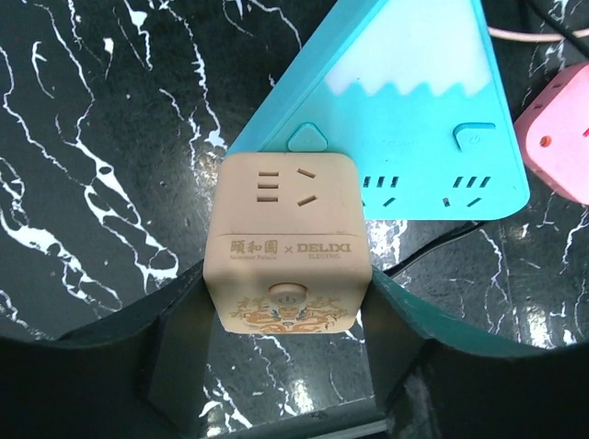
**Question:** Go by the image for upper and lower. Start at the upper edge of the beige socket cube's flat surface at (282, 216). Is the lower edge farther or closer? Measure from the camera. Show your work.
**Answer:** Normal (right, down, forward): x=0.00, y=-0.59, z=-0.81
Result: Closer.

